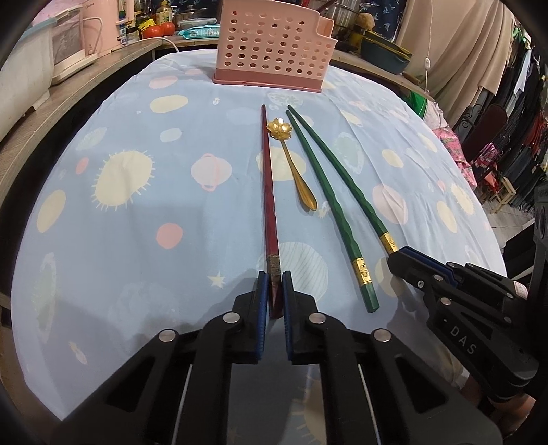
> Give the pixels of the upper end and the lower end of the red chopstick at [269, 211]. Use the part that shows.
[263, 104] and [277, 318]
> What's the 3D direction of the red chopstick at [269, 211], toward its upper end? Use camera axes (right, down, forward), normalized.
x=-0.06, y=-0.85, z=0.52
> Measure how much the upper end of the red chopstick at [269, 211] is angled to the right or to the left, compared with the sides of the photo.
left by 4°
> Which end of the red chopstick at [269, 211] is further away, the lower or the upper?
upper
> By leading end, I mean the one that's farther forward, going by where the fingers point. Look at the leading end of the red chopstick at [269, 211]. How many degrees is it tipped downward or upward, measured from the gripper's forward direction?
up by 43°
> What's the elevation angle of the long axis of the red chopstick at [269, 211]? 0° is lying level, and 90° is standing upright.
0°
